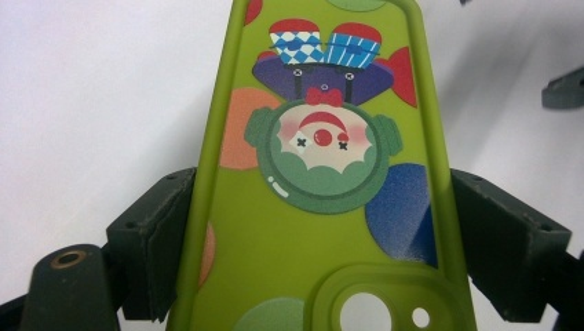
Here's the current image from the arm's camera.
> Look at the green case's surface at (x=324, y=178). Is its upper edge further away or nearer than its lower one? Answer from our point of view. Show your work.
Normal (right, down, forward): x=-0.01, y=-0.39, z=-0.92
Result: Further away
